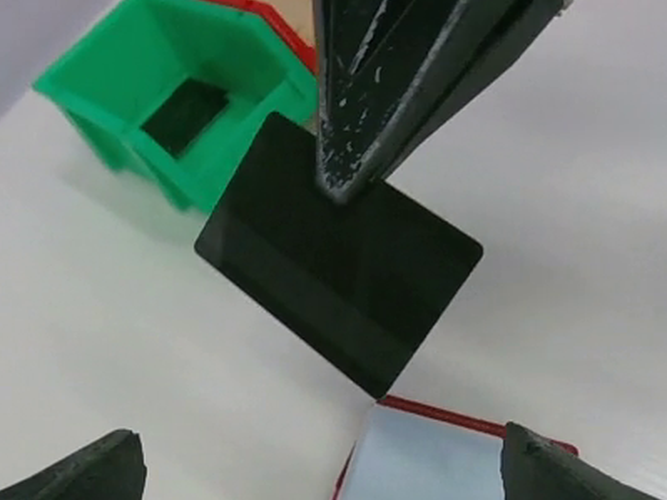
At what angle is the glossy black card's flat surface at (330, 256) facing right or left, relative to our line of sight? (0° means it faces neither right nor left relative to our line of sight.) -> 23° left.
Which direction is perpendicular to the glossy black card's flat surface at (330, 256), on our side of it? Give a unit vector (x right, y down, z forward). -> (-0.39, -0.16, -0.91)
